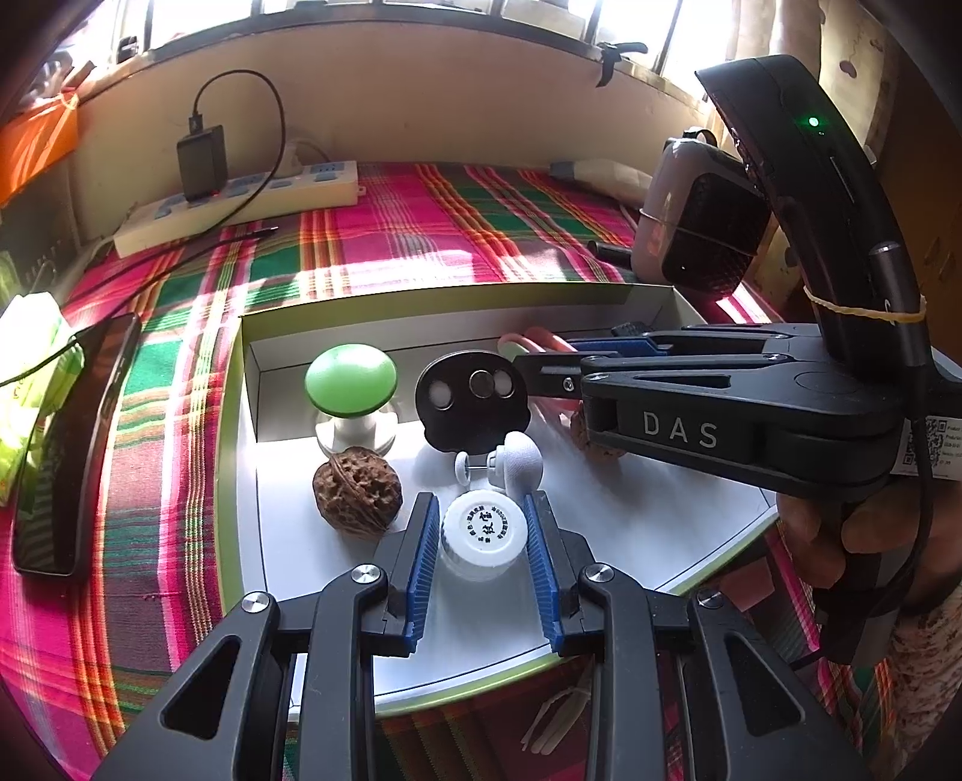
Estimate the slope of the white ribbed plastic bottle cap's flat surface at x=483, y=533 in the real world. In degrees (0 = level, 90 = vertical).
1 deg
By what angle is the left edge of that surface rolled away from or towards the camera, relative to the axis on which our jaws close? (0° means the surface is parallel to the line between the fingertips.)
9 deg towards the camera
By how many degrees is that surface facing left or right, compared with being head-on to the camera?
10 deg right
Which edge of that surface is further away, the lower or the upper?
the upper edge
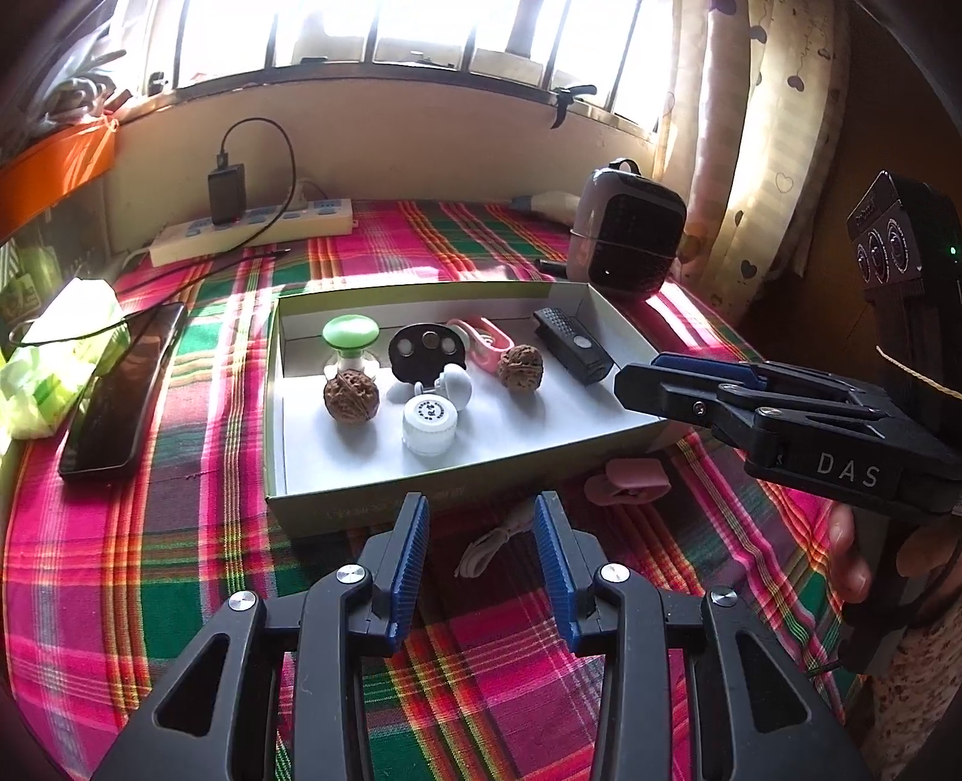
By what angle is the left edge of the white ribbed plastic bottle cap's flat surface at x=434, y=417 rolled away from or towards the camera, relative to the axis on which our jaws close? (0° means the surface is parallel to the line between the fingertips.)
10 deg towards the camera
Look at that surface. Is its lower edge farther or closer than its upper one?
closer
